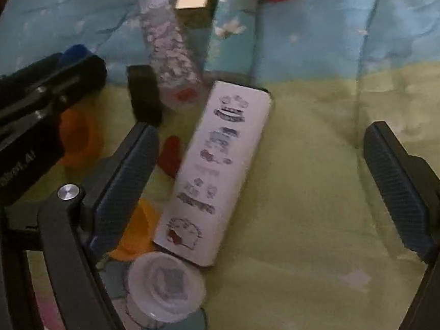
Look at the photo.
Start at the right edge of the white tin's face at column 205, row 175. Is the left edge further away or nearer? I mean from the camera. Further away.
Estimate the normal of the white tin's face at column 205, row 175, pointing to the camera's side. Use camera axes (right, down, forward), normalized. x=-0.31, y=-0.18, z=-0.93
